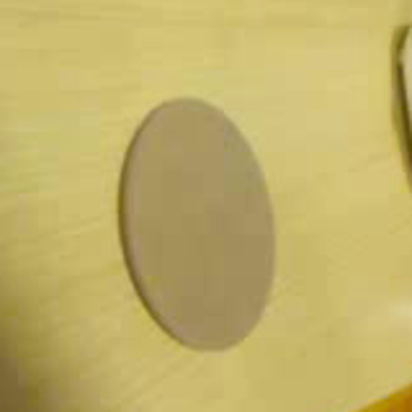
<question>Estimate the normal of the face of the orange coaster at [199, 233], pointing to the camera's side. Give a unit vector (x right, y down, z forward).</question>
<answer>[0.85, -0.08, -0.52]</answer>
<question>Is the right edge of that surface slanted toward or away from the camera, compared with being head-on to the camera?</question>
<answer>away from the camera</answer>
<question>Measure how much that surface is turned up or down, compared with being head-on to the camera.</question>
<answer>up by 7 degrees</answer>
